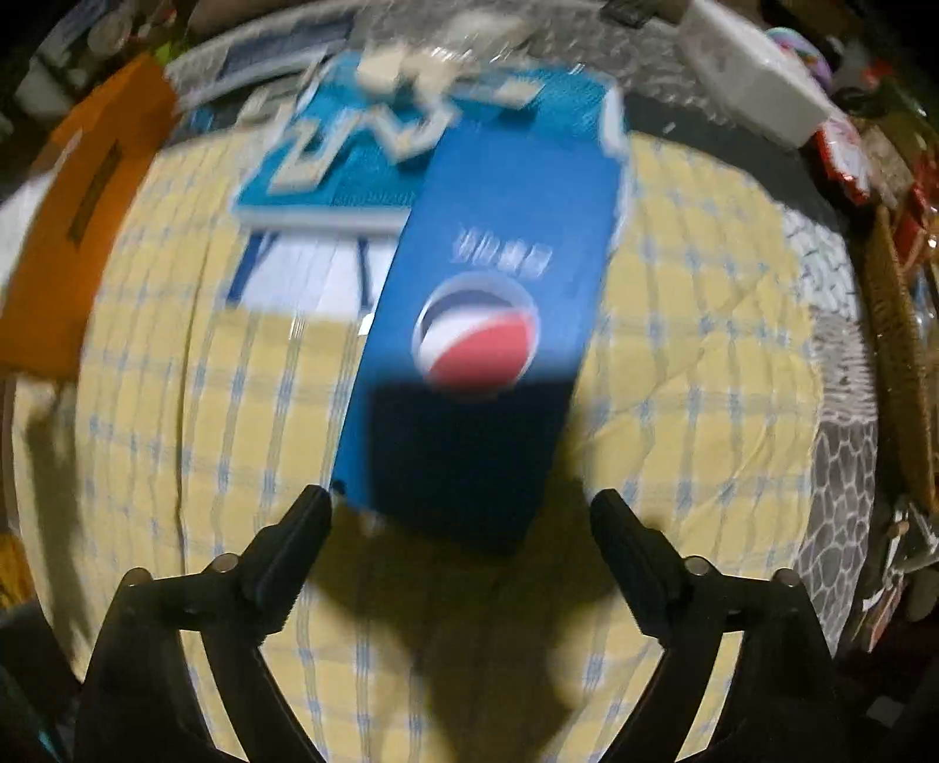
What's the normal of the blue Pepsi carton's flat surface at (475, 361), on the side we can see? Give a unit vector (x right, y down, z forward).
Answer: x=-0.11, y=-0.02, z=-0.99
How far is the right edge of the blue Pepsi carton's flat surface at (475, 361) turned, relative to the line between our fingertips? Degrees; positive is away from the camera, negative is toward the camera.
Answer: -8
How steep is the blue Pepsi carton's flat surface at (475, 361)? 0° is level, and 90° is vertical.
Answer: 12 degrees.
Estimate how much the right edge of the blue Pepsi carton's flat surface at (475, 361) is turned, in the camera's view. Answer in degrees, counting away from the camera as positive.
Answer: -5
